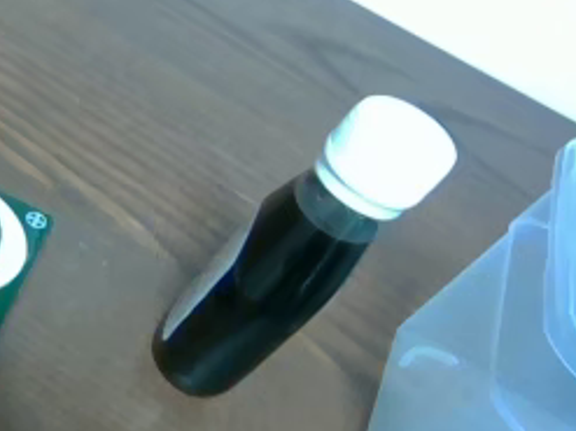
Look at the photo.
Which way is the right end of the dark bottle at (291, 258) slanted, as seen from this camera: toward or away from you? toward
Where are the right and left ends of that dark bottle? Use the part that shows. (432, 119) and (168, 378)
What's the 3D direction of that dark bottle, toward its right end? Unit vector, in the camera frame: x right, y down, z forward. [0.58, -0.67, -0.46]
